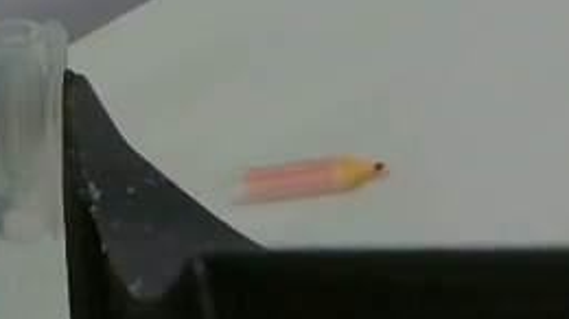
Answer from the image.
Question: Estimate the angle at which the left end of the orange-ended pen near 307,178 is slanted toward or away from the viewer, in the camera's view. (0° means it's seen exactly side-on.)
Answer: away by 8°

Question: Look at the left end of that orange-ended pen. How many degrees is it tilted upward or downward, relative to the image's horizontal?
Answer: down by 8°

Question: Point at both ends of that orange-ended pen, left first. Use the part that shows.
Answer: 232,188 and 384,167

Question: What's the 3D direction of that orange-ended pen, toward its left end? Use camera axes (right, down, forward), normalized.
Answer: x=-0.97, y=0.17, z=0.15

